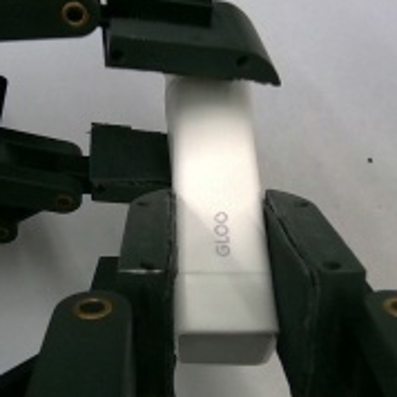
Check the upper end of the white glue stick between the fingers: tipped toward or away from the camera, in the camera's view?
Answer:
Away.
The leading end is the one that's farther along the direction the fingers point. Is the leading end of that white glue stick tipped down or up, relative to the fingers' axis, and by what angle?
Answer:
43° up.
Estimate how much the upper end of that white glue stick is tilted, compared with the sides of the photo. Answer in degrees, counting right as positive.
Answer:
-4
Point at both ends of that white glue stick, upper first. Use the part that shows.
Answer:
column 207, row 73 and column 228, row 365
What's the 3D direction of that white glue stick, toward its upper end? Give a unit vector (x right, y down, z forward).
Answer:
x=-0.04, y=-0.87, z=0.48
